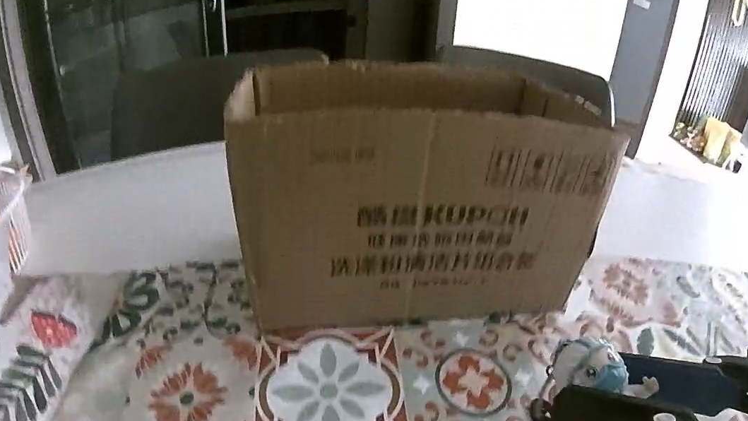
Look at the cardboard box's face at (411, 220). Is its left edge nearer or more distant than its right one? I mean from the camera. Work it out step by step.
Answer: Normal (right, down, forward): [0.13, 0.50, -0.86]
Result: nearer
